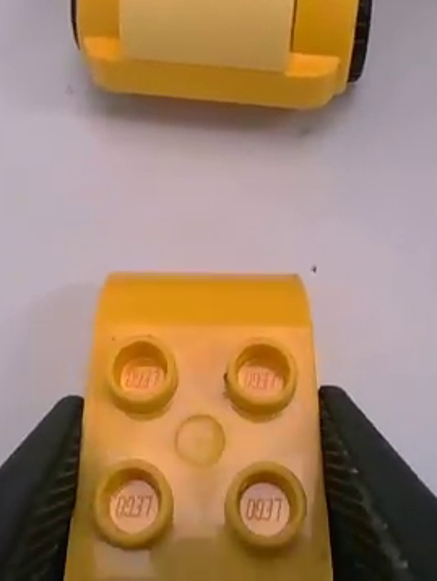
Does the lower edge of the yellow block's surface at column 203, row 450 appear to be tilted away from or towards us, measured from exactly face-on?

towards us

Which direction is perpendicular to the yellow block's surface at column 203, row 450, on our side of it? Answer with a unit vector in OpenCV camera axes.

x=0.02, y=-0.43, z=-0.90

